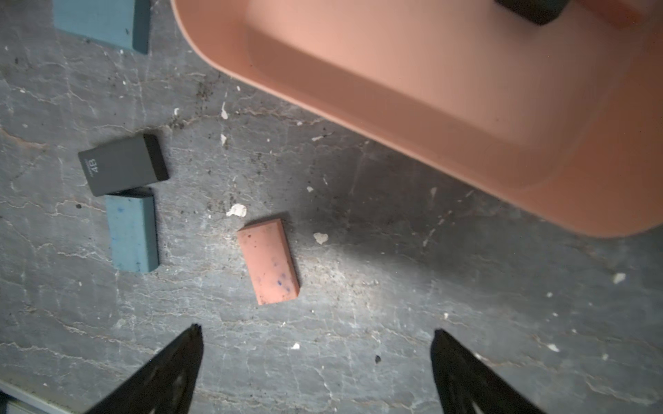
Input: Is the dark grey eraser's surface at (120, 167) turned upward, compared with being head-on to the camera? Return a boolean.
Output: false
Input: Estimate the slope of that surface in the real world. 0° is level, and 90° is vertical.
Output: 0°
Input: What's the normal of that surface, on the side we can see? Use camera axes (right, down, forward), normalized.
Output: [-0.05, 0.21, -0.98]
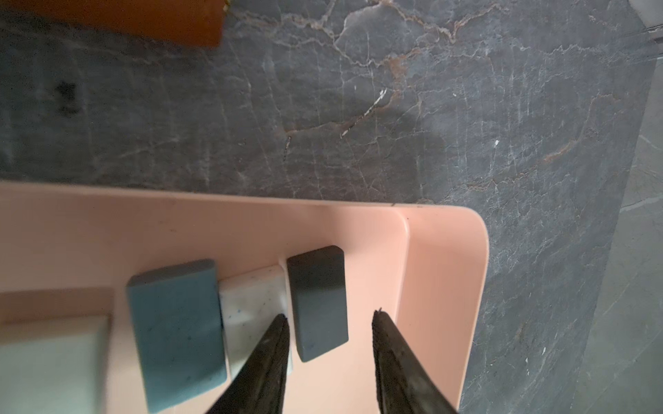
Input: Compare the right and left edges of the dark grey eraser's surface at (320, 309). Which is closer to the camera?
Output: left
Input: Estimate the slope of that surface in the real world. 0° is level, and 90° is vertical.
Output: 1°
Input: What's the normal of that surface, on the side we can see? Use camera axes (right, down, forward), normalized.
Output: [0.47, 0.20, -0.86]
